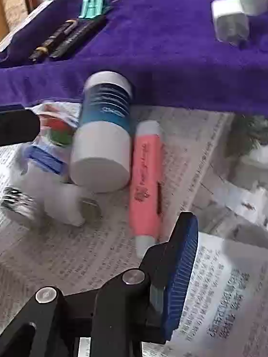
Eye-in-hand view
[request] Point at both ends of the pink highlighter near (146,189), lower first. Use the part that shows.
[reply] (146,259) and (149,120)
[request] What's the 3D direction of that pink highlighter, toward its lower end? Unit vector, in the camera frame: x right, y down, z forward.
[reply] x=-0.06, y=0.86, z=-0.51
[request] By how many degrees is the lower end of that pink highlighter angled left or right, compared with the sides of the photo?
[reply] left by 1°
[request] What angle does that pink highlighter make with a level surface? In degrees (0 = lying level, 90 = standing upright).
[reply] 2°
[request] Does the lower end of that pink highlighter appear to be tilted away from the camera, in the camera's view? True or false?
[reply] false
